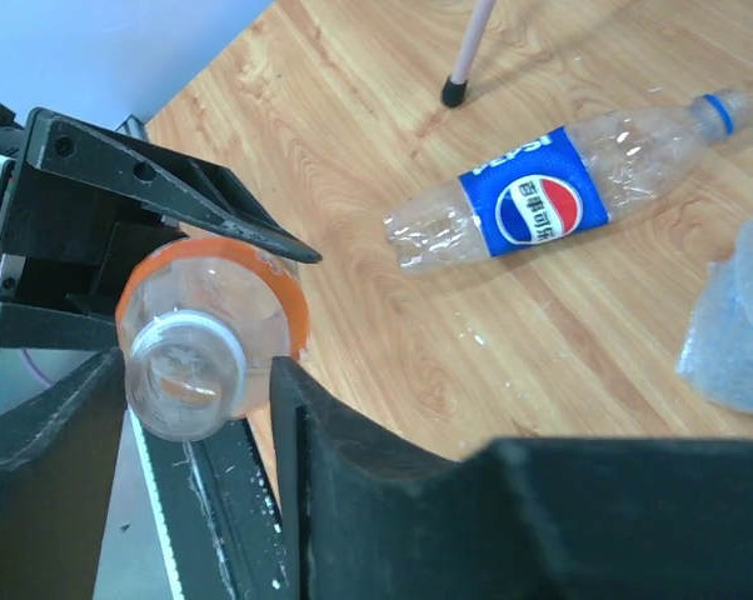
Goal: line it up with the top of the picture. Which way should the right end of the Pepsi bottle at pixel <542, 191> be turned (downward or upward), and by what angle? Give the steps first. Ends: right <752, 110>; left <393, 250>
Result: turn it downward by 21°
